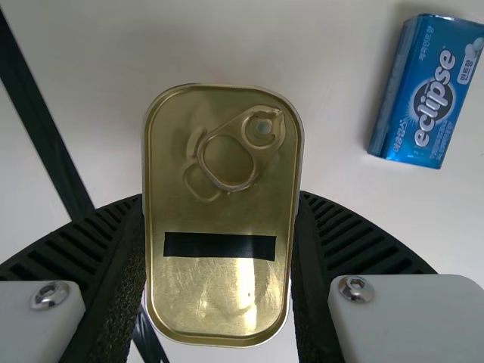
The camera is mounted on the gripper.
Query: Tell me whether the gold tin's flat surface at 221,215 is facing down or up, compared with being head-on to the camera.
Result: down
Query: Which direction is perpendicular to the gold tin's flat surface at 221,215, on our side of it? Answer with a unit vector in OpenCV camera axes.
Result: (-0.01, 0.13, -0.99)
